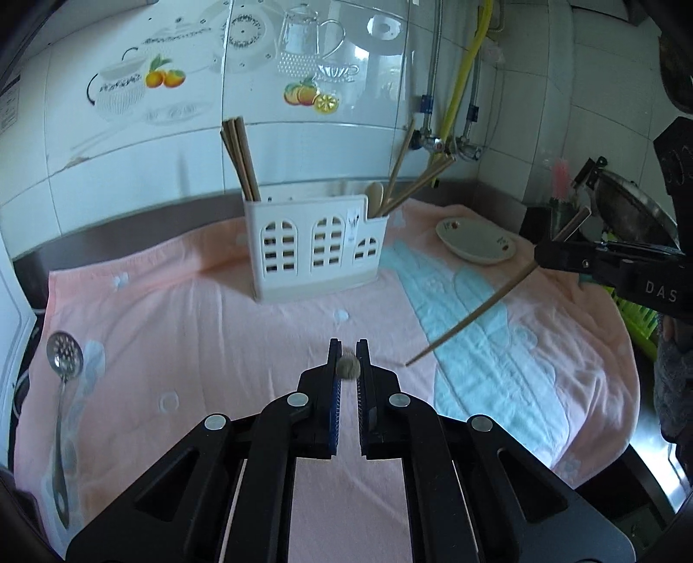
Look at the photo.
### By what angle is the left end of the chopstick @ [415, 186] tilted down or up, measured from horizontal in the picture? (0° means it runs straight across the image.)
39° down

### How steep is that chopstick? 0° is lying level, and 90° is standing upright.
52°

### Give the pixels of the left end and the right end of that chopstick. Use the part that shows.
[377, 217] and [453, 155]

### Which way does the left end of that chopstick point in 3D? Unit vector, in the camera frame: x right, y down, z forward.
(-0.69, 0.53, 0.50)

